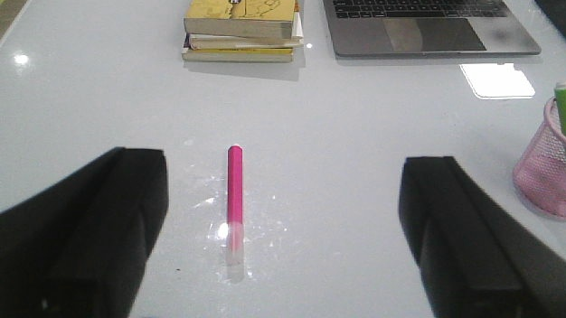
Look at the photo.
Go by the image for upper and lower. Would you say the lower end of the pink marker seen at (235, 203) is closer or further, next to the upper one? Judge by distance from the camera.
Closer
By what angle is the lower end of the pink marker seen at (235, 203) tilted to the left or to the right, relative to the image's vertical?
1 deg to the right
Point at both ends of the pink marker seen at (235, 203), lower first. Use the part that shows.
(236, 264) and (234, 145)
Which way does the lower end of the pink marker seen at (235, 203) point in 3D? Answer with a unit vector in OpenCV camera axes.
(0.08, 0.87, -0.49)
